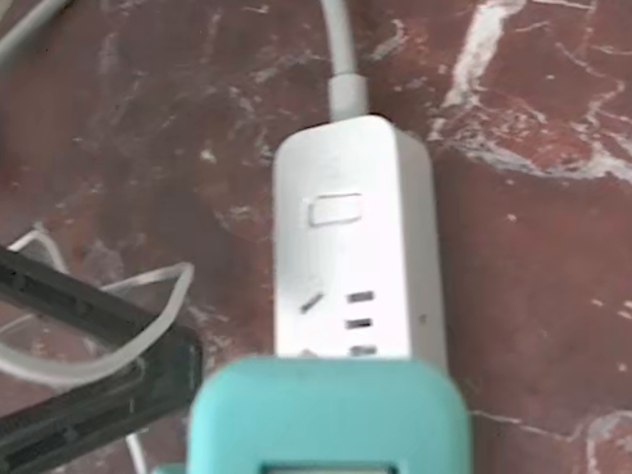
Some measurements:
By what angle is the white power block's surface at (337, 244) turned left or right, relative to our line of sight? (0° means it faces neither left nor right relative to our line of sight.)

30° left

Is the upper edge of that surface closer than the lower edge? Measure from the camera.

No

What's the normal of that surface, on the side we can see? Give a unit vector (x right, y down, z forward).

(-0.51, -0.21, -0.83)

